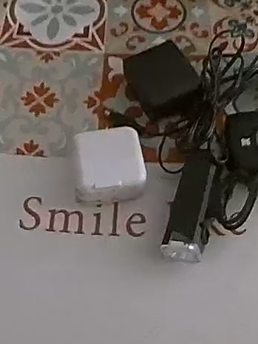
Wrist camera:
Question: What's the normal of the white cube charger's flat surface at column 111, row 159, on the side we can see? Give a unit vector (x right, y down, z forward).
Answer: (0.06, -0.42, -0.91)

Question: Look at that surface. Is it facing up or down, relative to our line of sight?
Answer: up

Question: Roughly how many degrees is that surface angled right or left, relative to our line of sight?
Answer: right by 2°

